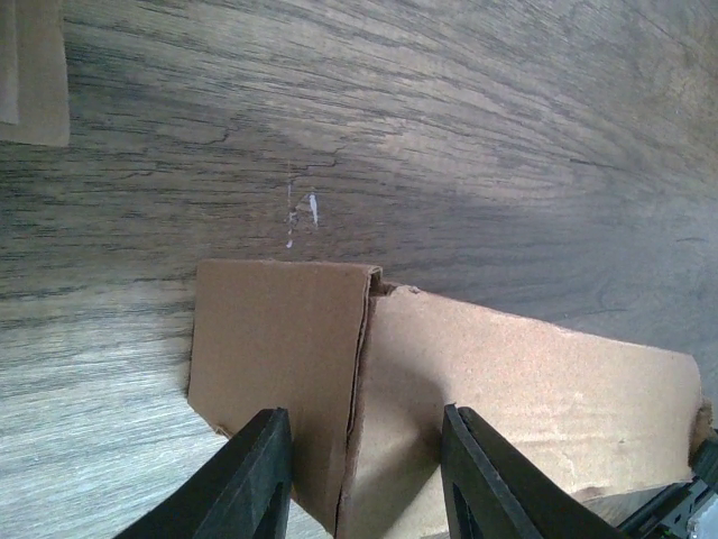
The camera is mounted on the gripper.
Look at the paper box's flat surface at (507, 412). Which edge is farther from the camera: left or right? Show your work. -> Normal (right, down, forward): [0.57, 0.01, -0.82]
Result: the right edge
